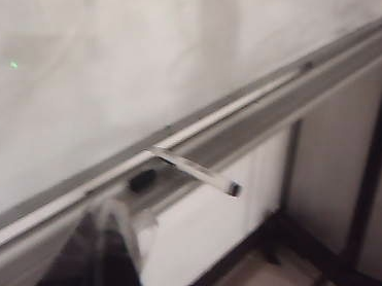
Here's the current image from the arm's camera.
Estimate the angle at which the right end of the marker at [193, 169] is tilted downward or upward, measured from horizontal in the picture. Down by 26 degrees.
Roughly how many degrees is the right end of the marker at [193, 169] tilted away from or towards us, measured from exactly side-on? Towards by 29 degrees.
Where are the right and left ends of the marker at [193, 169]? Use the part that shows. [239, 192] and [149, 147]
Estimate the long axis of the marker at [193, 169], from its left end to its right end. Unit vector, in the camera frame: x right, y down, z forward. (0.79, 0.34, -0.51)
